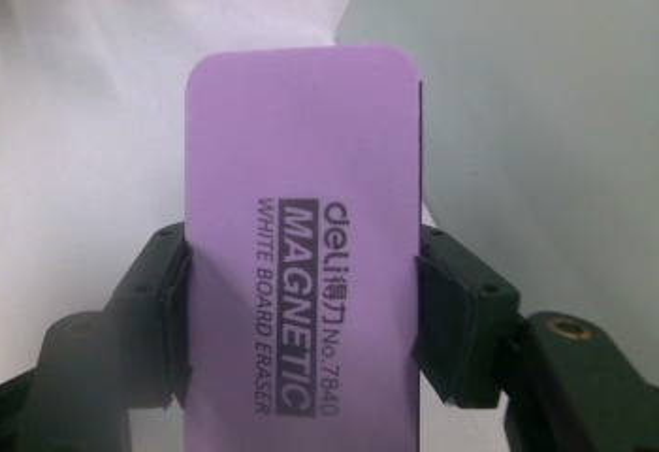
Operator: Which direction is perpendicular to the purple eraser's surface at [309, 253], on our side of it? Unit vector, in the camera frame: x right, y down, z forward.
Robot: x=0.05, y=-0.06, z=-1.00
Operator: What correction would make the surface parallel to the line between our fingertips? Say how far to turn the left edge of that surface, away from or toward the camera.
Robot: turn it toward the camera by 7°
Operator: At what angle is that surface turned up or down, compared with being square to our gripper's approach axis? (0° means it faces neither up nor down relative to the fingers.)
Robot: up by 21°
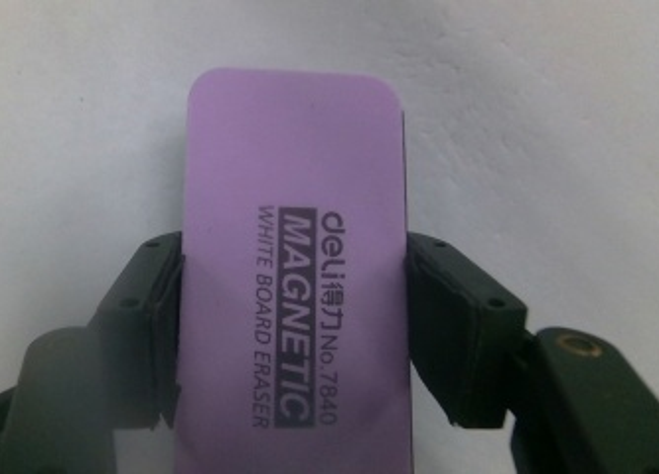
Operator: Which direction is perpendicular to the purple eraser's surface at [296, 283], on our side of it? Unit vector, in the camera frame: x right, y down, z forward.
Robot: x=0.21, y=-0.11, z=-0.97
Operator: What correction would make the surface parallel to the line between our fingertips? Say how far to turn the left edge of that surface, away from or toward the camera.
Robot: turn it away from the camera by 2°
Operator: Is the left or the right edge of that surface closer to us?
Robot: the left edge
